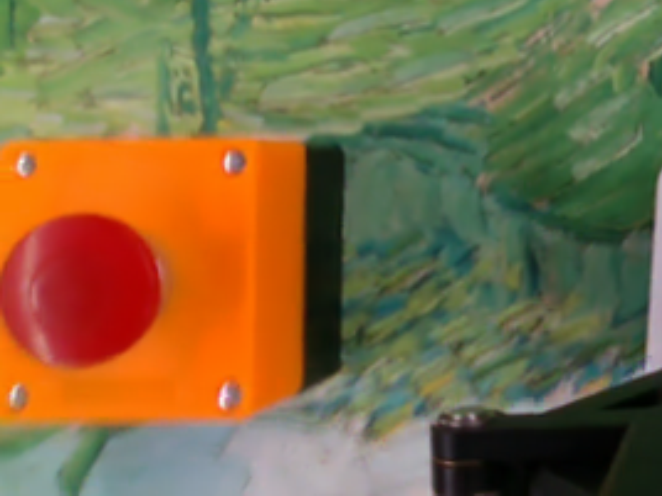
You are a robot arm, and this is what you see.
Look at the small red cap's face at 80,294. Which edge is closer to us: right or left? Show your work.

Normal (right, down, forward): x=-0.30, y=0.03, z=-0.95
Result: right

